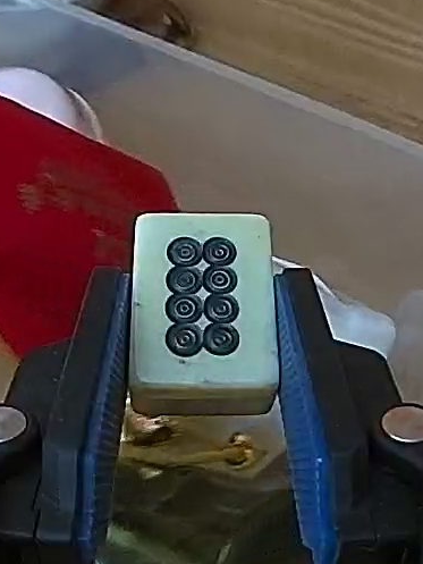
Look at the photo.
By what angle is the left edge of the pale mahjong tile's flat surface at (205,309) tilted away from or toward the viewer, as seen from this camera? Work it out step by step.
Normal (right, down, forward): x=0.01, y=-0.47, z=-0.89
Result: 0 degrees
